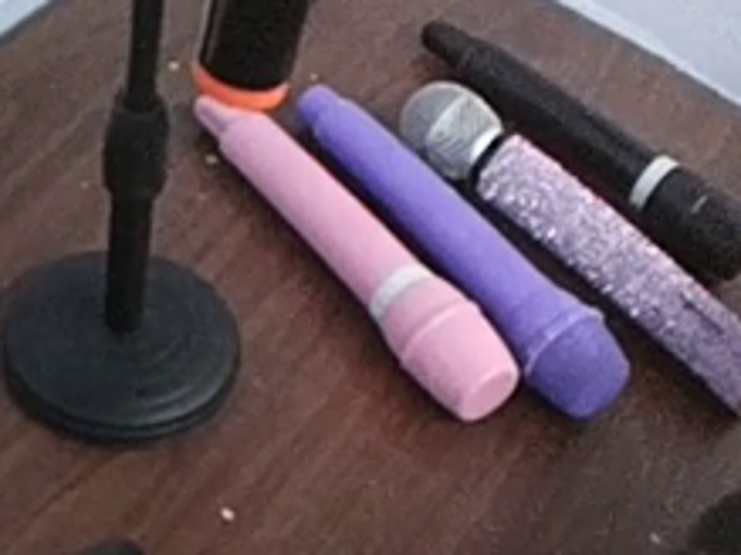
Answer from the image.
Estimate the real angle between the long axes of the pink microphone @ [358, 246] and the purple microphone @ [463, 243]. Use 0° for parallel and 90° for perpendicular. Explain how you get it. Ends: upper [203, 97]; lower [503, 404]
Axis, lower to upper (right, down, forward): x=-0.58, y=-0.62, z=0.52
Other ends: right [613, 401]; left [303, 95]
Other axis, left to right: x=0.58, y=0.61, z=-0.54
Result: 1 deg.
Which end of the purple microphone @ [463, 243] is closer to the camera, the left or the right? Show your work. Ends: right [613, 401]; left [303, 95]
Axis, left to right (right, down, forward): x=0.58, y=0.61, z=-0.54
Result: Right.
